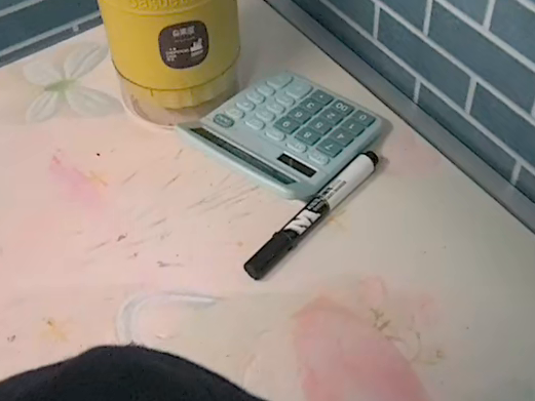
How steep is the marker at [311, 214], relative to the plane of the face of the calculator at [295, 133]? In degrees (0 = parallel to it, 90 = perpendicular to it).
7°
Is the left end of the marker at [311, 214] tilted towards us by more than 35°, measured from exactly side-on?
no
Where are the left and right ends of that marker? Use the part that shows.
[248, 274] and [375, 154]
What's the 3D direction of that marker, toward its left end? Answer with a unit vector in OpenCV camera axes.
x=-0.70, y=0.59, z=-0.41
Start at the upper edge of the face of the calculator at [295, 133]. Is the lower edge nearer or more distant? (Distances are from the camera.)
nearer
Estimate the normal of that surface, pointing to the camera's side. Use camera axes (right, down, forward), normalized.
x=-0.01, y=-0.70, z=-0.71
